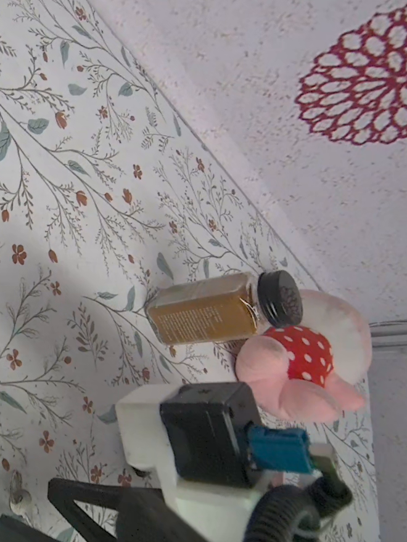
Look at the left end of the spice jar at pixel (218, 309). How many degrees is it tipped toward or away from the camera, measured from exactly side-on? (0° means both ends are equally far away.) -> away by 21°
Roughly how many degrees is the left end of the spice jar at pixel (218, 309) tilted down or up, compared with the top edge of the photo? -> down by 9°
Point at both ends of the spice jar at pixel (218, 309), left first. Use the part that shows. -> (148, 320) and (300, 296)
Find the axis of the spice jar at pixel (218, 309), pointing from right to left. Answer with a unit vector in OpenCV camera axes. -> (-0.90, 0.23, 0.36)
